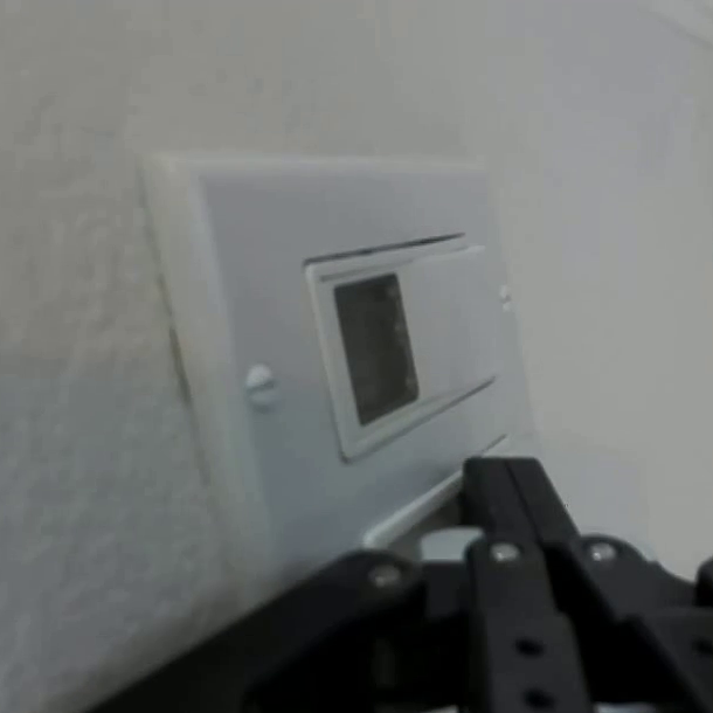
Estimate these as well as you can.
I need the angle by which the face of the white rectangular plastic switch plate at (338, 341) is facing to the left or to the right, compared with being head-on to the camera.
Right by 55°.
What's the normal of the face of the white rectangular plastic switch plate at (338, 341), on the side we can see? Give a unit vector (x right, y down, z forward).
[0.83, -0.12, -0.55]
